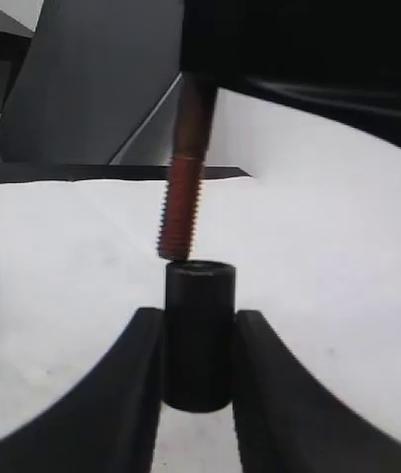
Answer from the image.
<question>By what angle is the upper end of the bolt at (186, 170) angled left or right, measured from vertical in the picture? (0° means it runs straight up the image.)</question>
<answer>Right by 9 degrees.</answer>
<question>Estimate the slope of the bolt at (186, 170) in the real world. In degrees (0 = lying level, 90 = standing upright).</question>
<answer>75 degrees.</answer>
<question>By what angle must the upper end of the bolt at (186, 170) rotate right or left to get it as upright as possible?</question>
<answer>Turn it right by 11 degrees.</answer>
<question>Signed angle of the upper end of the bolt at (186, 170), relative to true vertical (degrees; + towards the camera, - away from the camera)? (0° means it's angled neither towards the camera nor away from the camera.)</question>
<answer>-11</answer>
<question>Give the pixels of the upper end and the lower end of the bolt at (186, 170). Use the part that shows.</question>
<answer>(201, 77) and (172, 260)</answer>
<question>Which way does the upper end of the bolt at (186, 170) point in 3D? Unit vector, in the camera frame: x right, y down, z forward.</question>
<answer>x=0.16, y=-0.95, z=-0.26</answer>
